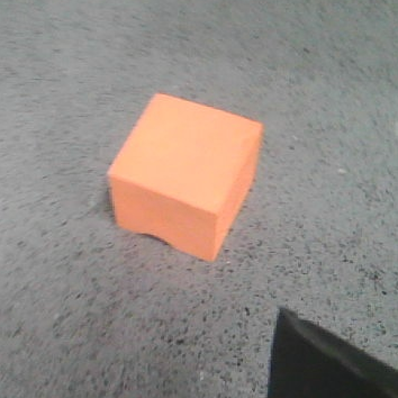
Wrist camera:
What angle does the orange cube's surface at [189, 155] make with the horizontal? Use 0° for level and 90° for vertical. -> 0 degrees
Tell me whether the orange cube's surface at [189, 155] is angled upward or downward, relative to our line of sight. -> up
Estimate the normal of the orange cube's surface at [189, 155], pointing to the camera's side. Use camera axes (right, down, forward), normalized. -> x=0.03, y=-0.50, z=-0.86
